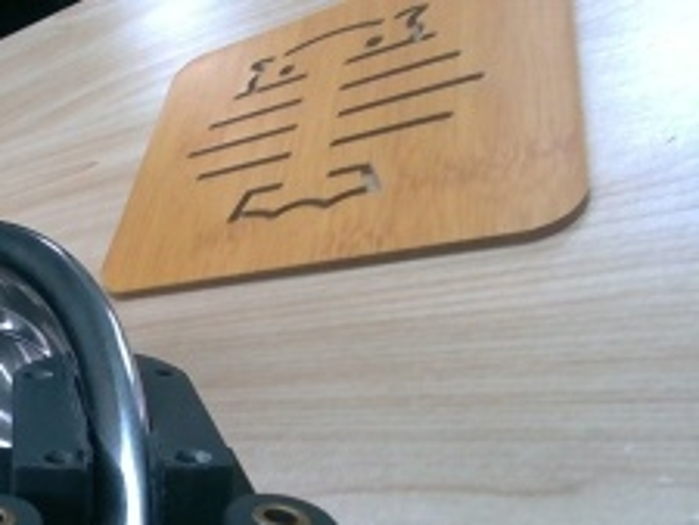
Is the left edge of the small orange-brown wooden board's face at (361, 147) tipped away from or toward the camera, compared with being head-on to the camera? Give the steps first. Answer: Normal (right, down, forward): [-0.25, -0.67, -0.70]
Result: away from the camera
